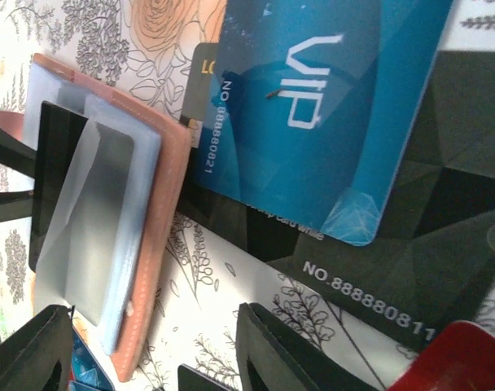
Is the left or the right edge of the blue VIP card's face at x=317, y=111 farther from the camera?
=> Left
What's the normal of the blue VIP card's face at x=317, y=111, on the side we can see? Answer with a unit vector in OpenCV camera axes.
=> (-0.60, 0.01, -0.80)
